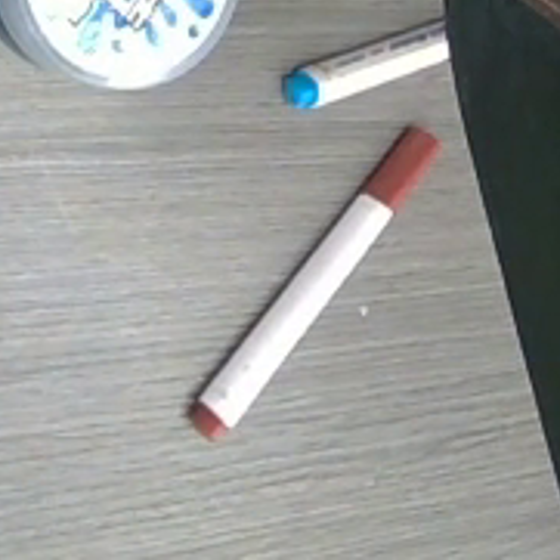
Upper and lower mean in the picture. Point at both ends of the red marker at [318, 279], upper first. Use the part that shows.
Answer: [430, 134] and [200, 432]
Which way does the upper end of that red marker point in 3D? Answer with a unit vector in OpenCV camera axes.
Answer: x=0.63, y=-0.76, z=0.17
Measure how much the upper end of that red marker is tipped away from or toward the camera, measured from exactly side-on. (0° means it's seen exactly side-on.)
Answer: Away by 11°
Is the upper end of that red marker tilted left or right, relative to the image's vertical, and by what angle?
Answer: Right by 38°
